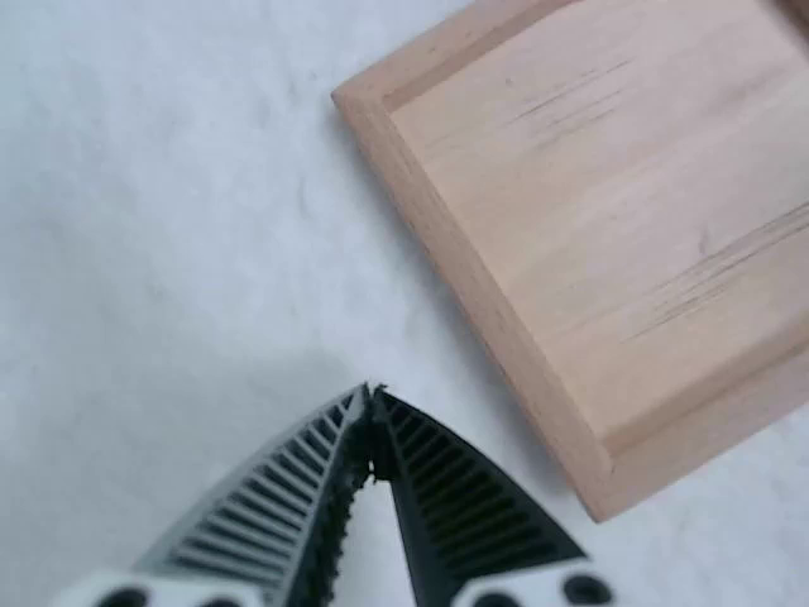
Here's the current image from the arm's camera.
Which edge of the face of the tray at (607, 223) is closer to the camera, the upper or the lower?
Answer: The lower edge.
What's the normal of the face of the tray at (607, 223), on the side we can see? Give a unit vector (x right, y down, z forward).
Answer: x=-0.06, y=-0.15, z=-0.99
